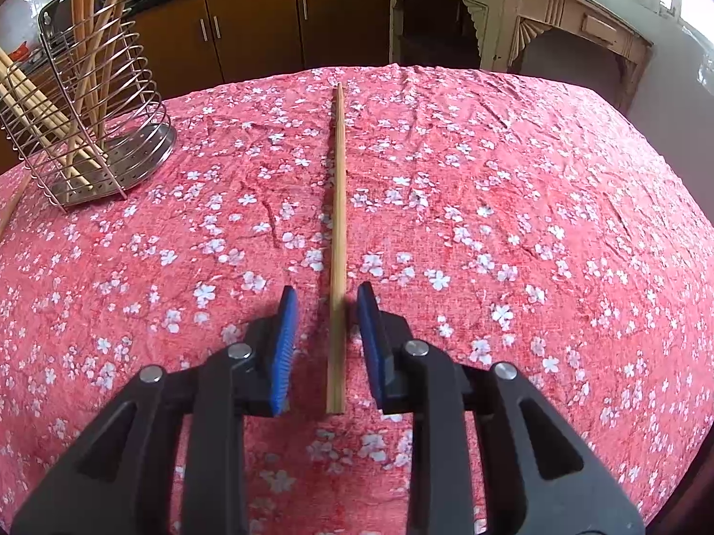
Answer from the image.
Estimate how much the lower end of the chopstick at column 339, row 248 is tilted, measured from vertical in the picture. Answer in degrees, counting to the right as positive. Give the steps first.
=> Ends: lower column 335, row 413; upper column 340, row 82
Result: -1
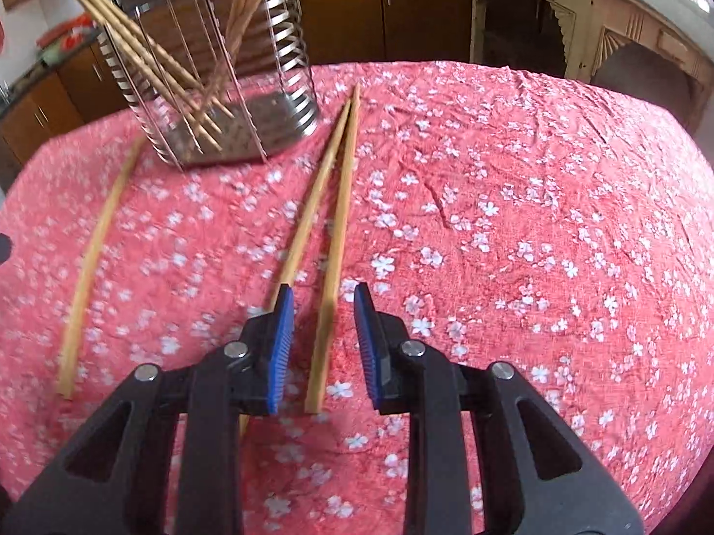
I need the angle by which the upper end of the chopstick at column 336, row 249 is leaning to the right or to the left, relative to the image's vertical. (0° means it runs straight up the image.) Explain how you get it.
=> Ends: upper column 358, row 83; lower column 311, row 413
Result: 8 deg to the right.
